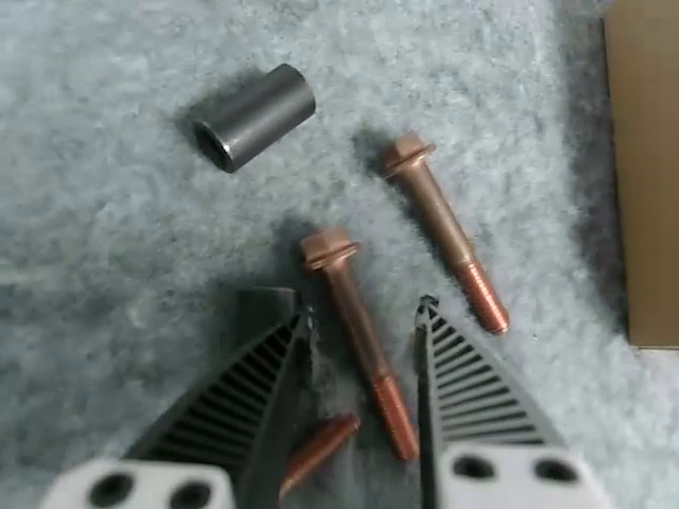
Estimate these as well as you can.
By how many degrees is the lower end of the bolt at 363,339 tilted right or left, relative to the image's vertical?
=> 22° right
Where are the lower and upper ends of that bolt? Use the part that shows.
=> 412,459 and 319,230
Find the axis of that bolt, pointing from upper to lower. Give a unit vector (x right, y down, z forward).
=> x=0.38, y=0.93, z=0.03
